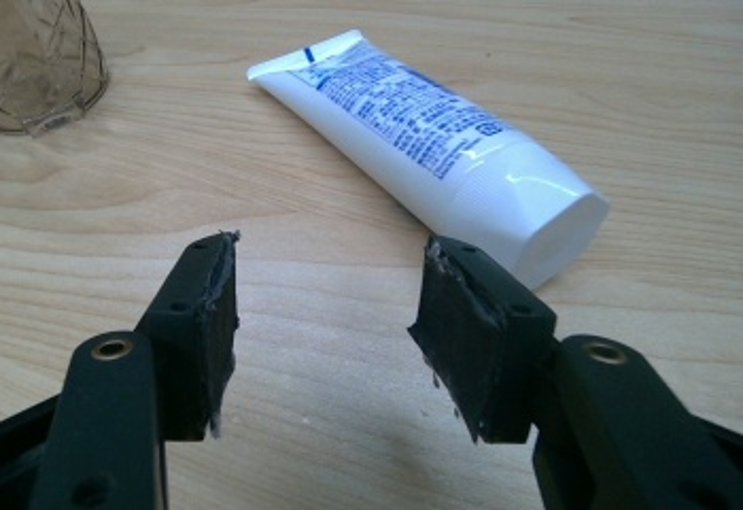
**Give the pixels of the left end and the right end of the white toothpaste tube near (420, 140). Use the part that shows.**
(268, 36) and (581, 251)

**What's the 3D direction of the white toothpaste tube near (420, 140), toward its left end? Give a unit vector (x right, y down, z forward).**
x=-0.55, y=-0.60, z=0.58

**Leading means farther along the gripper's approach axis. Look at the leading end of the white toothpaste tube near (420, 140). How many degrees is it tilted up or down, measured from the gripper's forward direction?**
up by 24 deg

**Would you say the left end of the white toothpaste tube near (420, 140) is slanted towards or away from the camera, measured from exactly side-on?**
away

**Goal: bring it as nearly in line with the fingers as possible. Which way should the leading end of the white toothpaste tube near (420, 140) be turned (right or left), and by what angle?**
turn it right by 28 deg

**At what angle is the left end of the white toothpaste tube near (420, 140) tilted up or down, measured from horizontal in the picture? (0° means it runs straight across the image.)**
up by 34 deg

